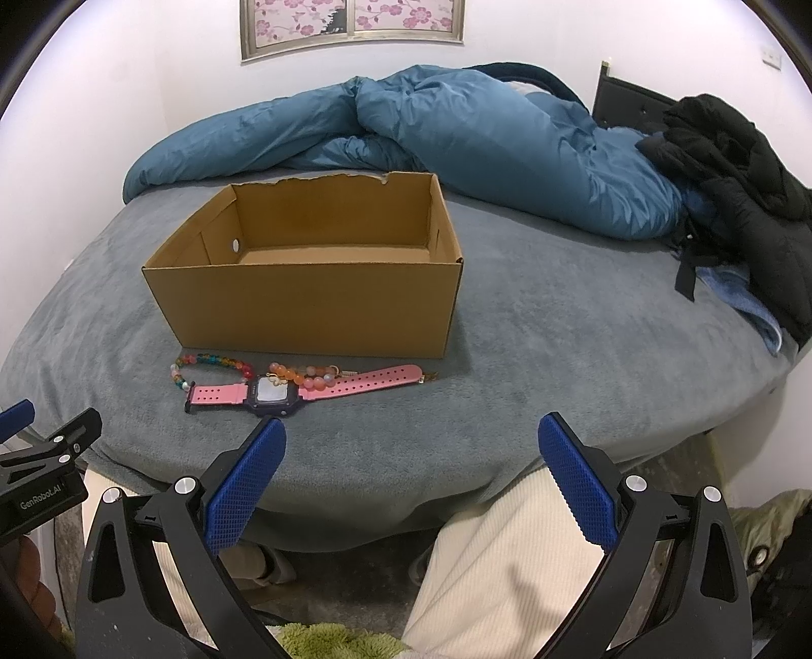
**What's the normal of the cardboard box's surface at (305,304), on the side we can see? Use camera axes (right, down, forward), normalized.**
(0.00, 0.73, -0.68)

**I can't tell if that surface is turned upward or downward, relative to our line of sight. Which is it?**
down

